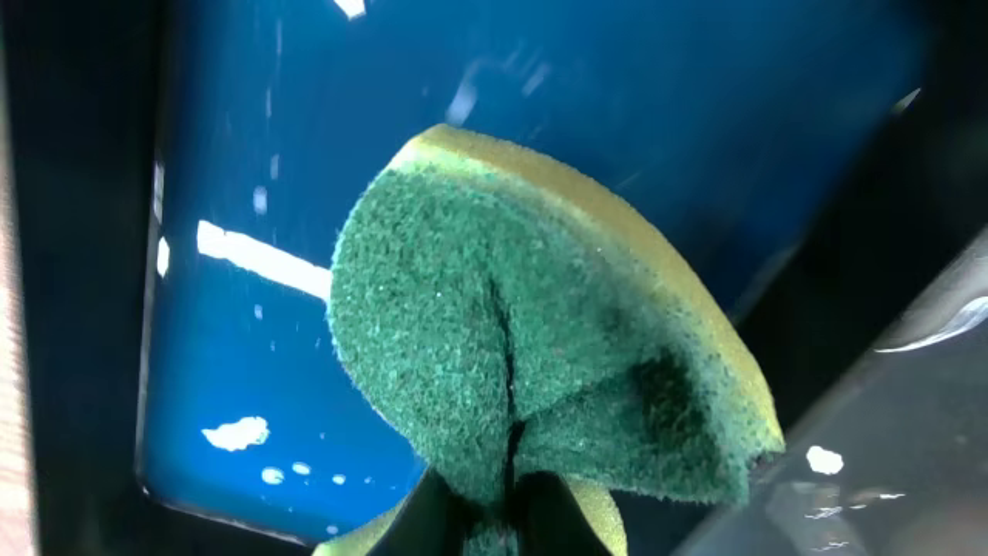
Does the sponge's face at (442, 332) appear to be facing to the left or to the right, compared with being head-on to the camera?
to the left

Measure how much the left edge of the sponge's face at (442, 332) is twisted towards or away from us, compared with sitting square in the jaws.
7° away from us

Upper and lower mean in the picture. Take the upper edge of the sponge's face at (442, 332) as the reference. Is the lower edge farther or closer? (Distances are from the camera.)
farther

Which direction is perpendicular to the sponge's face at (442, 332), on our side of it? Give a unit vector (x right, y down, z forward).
x=-0.13, y=0.08, z=-0.99

